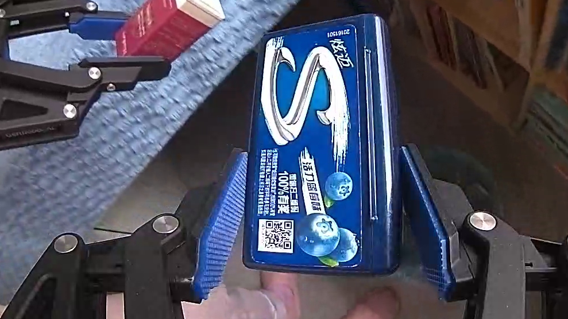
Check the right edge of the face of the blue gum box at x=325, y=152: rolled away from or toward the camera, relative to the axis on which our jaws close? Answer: toward
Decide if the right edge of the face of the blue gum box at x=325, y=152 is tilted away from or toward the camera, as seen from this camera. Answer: toward
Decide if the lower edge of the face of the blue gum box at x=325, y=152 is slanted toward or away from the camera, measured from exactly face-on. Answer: toward
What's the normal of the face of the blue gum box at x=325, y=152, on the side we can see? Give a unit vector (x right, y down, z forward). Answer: [-0.40, -0.23, -0.89]
